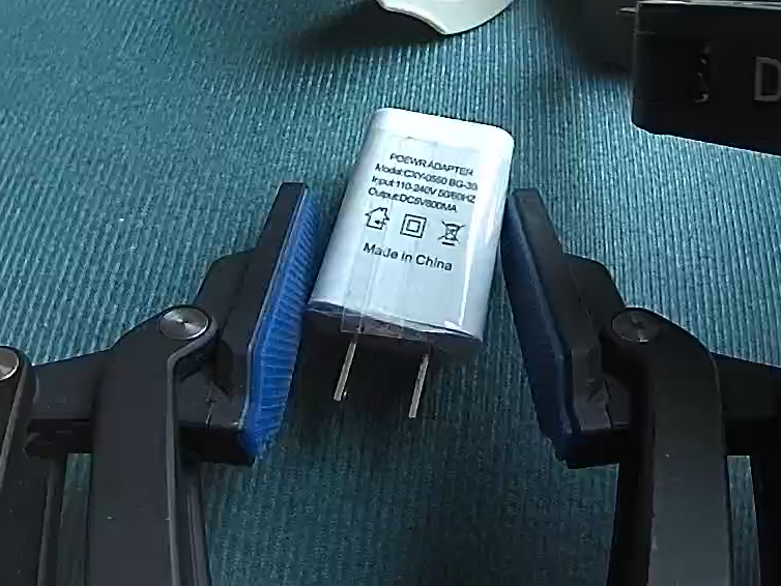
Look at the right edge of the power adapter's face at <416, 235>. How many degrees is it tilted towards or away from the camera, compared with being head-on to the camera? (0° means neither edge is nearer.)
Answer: away from the camera by 3°
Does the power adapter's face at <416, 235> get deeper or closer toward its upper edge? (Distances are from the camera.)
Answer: deeper
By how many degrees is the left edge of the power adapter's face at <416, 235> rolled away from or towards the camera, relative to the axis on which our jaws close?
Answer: towards the camera by 1°
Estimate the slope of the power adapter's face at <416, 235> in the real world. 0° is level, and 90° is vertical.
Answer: 5°
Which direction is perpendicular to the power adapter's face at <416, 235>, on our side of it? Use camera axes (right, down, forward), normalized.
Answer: x=0.02, y=-0.34, z=-0.94
